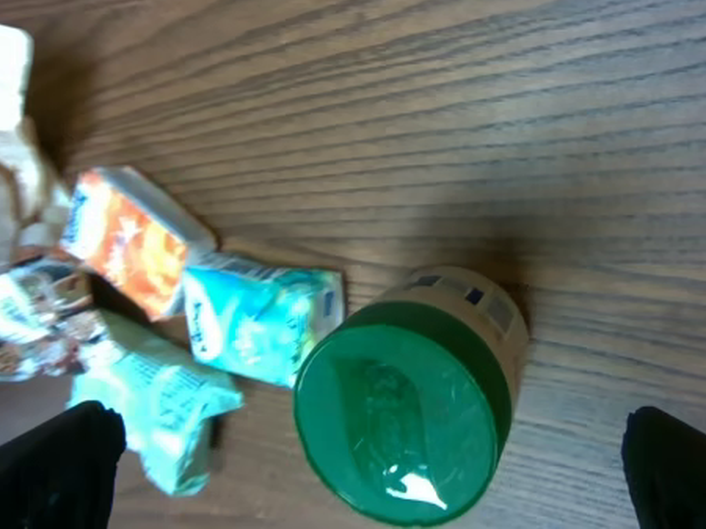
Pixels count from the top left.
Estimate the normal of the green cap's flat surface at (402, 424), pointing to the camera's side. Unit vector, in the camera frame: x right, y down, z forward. [-0.42, 0.20, -0.89]
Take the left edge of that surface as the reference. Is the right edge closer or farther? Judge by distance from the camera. closer
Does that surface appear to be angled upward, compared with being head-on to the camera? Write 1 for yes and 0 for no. 0
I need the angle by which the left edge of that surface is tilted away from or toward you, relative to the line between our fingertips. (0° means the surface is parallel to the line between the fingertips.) 21 deg away from me
